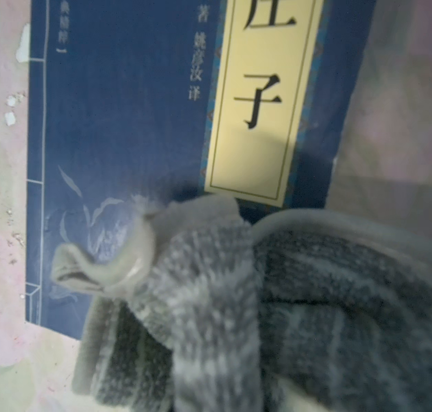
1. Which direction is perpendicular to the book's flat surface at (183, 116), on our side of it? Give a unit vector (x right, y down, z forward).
[-0.24, 0.11, -0.96]
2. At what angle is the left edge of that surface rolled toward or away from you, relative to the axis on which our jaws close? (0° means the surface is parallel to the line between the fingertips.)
away by 15°
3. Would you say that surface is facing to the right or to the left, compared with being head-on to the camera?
left
